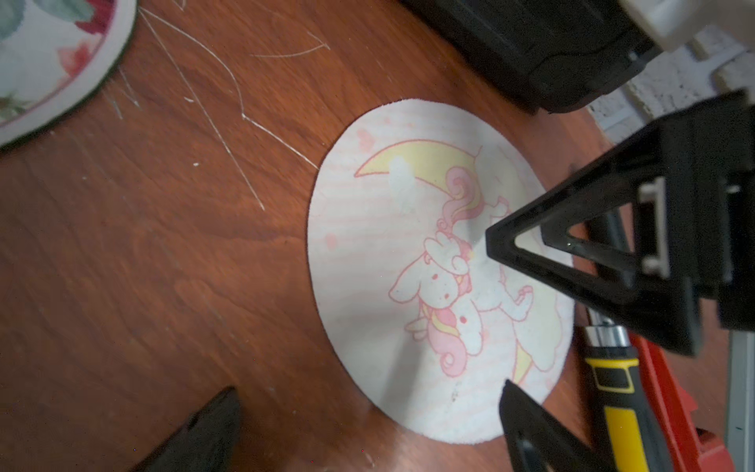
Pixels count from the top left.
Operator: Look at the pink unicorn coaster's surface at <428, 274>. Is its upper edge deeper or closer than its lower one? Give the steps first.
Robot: Normal (right, down, forward): [0.38, -0.26, -0.89]
Result: Deeper
